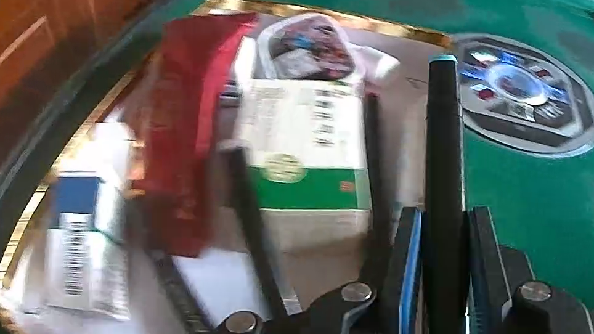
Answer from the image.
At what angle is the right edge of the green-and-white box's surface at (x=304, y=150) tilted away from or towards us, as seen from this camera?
Towards us by 2°.
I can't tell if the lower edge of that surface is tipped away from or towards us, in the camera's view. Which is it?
Towards us.
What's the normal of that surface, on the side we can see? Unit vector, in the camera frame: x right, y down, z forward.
[-0.05, -0.65, -0.76]
